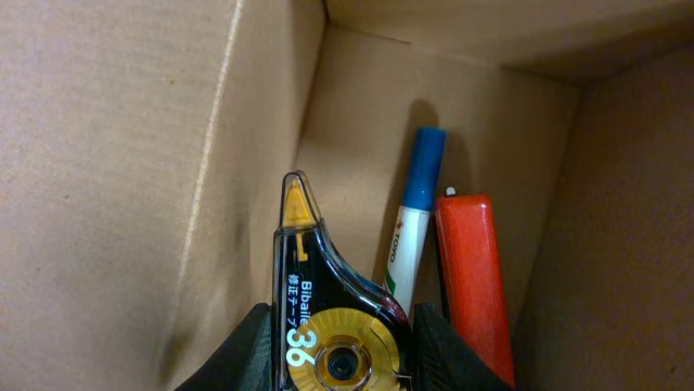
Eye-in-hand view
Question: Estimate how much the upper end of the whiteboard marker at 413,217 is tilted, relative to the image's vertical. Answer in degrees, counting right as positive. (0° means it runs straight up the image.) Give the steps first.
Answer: Ends: upper 434,127; lower 391,308
Result: 13

